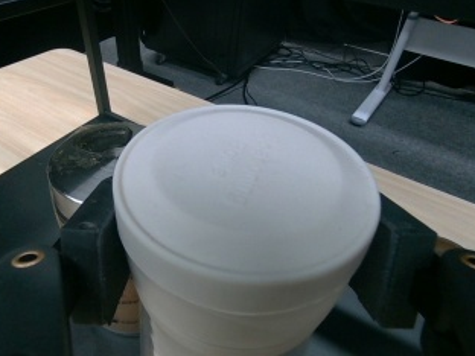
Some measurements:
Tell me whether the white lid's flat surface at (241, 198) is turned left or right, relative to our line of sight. Right
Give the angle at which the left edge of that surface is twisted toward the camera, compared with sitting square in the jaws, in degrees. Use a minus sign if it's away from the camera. 1
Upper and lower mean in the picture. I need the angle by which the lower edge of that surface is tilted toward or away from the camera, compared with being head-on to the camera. Toward the camera by 43°
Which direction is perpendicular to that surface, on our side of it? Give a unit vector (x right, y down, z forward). (0.10, -0.72, -0.69)
